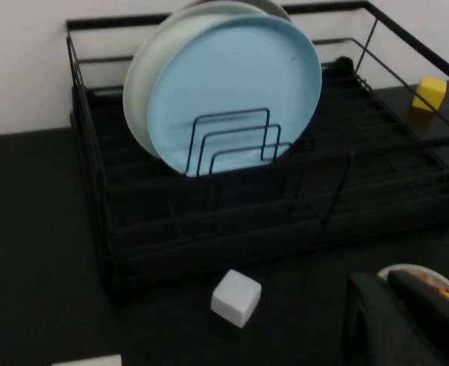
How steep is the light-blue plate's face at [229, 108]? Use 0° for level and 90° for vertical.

78°.

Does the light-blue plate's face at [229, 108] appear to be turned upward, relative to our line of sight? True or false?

False.

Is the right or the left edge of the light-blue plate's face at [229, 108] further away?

The right edge.

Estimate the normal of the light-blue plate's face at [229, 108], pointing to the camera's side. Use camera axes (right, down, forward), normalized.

(0.30, 0.50, -0.81)

